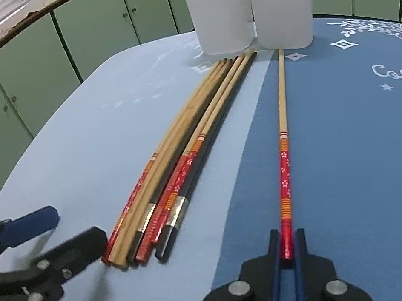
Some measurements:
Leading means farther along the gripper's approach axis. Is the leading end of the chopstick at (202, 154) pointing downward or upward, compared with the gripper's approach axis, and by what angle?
35° upward.

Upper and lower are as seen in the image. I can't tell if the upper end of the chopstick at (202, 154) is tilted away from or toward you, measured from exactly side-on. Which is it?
Away from me.

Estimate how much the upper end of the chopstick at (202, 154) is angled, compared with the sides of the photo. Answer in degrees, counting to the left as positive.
-24

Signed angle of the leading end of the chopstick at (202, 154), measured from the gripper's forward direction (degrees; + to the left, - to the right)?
-9

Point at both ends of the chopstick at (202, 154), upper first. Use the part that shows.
(254, 51) and (160, 261)

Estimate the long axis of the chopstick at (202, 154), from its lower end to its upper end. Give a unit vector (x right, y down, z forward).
[0.33, -0.71, 0.63]

